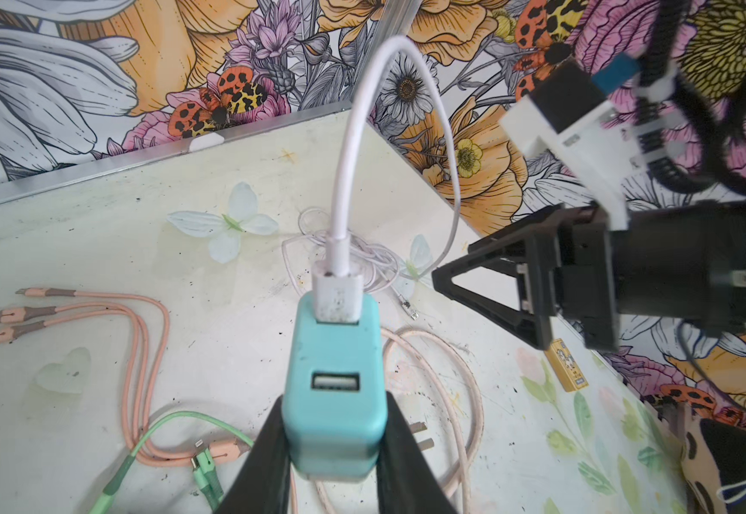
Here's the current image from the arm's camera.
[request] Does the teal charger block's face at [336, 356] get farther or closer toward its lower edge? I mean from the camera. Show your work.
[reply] Normal (right, down, forward): (0.11, -0.64, -0.76)
Result: closer
